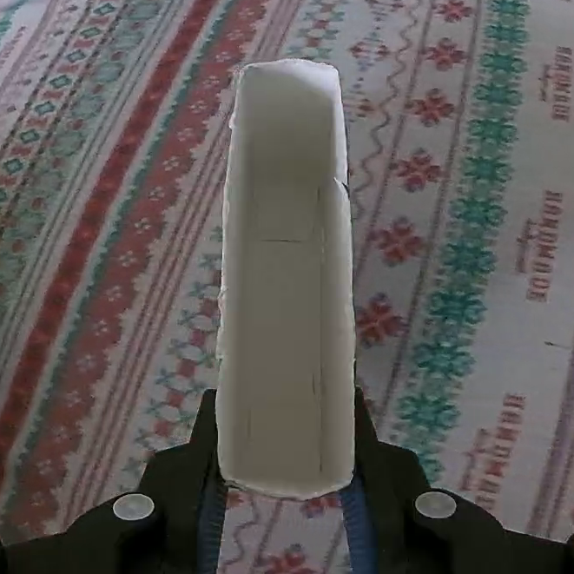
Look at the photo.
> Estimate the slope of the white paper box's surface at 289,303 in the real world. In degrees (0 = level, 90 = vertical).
6 deg
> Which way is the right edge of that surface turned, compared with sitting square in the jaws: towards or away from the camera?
towards the camera
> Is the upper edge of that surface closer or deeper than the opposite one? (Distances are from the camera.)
deeper
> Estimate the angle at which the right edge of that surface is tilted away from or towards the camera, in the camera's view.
9 deg towards the camera
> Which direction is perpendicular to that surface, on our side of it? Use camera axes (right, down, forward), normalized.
[-0.16, -0.30, -0.94]
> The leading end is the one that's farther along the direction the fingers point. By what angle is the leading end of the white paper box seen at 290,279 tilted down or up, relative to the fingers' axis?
55 deg up
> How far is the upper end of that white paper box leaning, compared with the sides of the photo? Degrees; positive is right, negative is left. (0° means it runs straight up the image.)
0
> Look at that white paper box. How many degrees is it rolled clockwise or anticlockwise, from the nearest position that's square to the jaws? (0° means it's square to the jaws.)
0 deg
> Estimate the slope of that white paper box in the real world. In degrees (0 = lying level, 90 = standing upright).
1 deg
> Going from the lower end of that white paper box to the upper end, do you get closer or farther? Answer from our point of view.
farther
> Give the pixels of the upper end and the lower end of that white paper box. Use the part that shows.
290,60 and 289,498
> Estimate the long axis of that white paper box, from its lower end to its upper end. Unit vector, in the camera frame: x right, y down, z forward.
[0.00, -0.95, 0.31]
